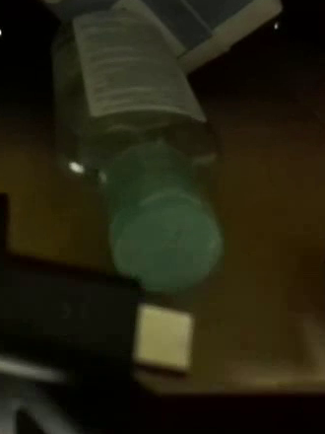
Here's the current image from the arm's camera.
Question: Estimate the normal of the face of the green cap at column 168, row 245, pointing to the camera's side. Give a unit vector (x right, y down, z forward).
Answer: (0.11, 0.28, -0.95)

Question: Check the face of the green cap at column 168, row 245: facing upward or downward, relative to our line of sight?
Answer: downward

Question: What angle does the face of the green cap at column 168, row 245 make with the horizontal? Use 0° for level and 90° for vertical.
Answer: 6°

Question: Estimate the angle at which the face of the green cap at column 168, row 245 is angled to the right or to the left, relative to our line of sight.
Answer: to the right by 7°

